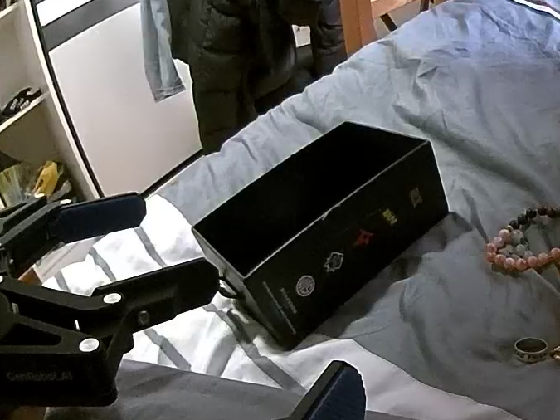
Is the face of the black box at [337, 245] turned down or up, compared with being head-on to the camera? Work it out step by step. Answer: Normal (right, down, forward): [0.43, 0.23, -0.87]
Result: Down.
